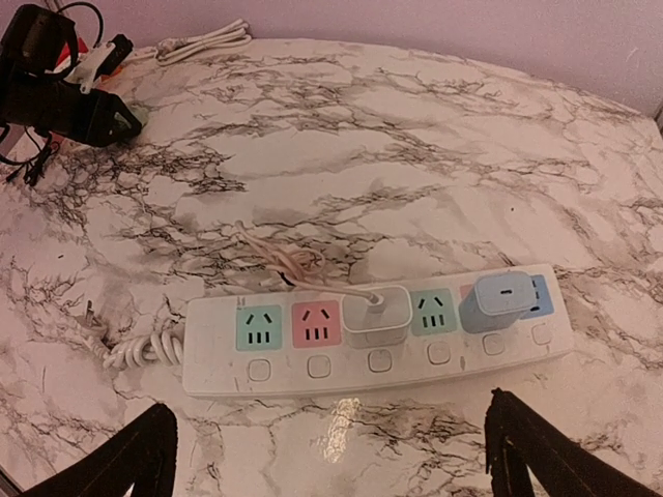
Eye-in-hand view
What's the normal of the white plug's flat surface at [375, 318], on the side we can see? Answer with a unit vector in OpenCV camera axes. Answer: (-0.10, -0.47, -0.88)
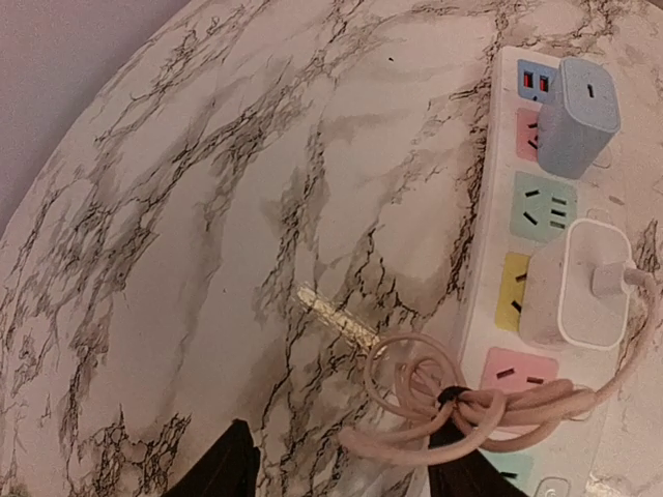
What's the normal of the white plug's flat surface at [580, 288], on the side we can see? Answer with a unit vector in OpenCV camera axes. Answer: (-0.21, -0.28, -0.94)
